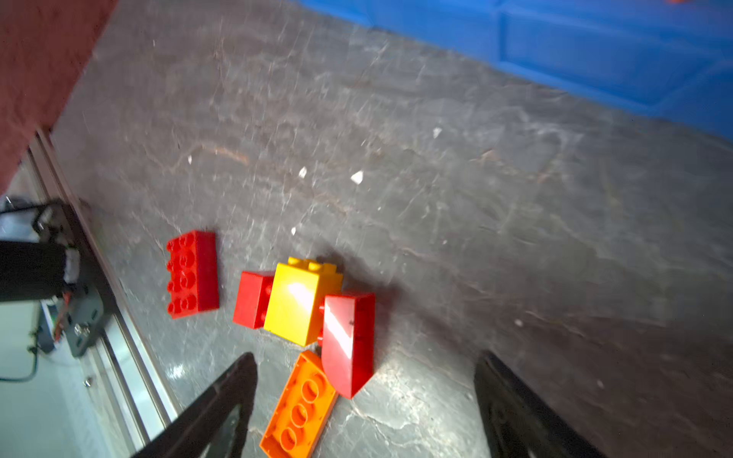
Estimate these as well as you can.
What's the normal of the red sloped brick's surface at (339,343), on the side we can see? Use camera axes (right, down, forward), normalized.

x=-0.35, y=-0.14, z=-0.93

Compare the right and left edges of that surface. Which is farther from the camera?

left

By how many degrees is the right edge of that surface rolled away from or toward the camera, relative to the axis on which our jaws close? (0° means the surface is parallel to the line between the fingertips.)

toward by 22 deg

